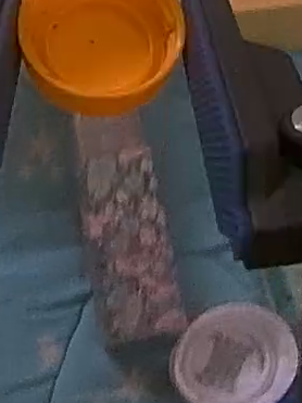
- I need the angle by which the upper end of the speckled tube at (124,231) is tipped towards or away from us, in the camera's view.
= Away from us by 14 degrees.
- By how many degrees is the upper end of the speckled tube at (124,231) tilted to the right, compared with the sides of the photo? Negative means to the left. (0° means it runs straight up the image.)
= -10
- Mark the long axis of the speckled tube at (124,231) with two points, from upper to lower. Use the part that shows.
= (104,112) and (145,348)
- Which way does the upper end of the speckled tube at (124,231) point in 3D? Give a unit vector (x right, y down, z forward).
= x=-0.18, y=-0.95, z=0.27
